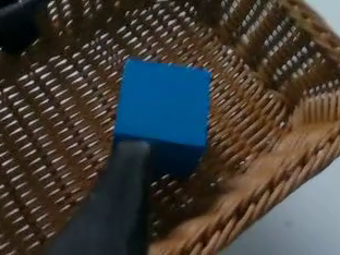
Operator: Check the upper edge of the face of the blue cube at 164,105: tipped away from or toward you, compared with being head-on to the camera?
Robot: Away.
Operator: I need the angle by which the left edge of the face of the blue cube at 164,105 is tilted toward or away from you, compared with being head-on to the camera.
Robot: Toward by 9 degrees.
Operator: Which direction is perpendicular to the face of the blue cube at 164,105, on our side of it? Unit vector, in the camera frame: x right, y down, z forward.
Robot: (0.15, -0.43, -0.89)
